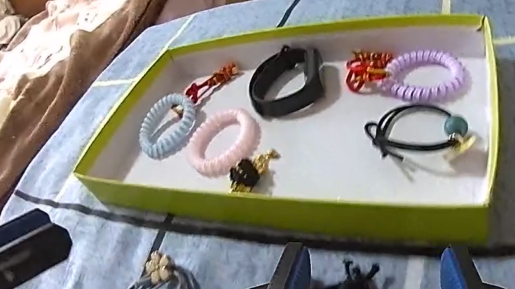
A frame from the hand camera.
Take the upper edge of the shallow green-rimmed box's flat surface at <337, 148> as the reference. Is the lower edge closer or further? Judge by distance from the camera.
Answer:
closer
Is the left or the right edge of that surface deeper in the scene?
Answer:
the left edge
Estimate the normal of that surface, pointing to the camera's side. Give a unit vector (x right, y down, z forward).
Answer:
(-0.40, -0.66, -0.63)
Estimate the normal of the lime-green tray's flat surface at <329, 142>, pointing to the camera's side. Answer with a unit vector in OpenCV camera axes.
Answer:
(-0.40, -0.66, -0.63)
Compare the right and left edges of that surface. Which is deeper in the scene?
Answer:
the left edge
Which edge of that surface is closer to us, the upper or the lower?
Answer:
the lower edge
